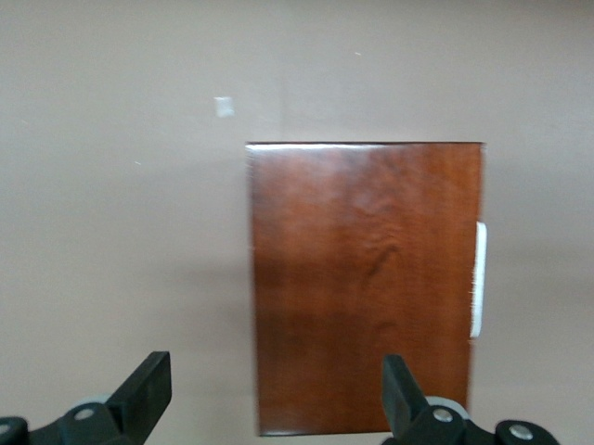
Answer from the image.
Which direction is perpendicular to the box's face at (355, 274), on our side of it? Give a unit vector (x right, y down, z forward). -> (0.04, 0.12, -0.99)
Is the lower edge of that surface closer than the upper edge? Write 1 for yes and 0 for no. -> 0
